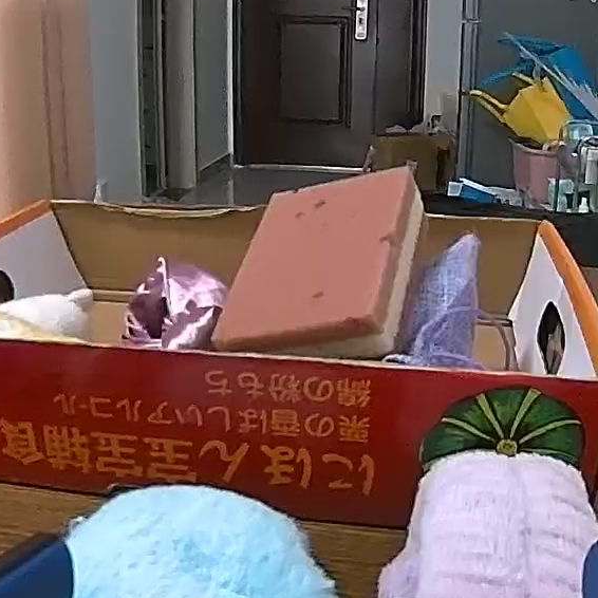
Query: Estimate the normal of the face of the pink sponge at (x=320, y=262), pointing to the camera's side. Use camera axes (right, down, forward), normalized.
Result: (-0.40, -0.70, -0.59)
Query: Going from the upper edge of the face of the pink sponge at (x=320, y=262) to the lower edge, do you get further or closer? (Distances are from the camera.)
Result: closer
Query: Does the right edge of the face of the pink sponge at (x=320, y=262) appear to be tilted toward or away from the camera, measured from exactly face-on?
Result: toward the camera
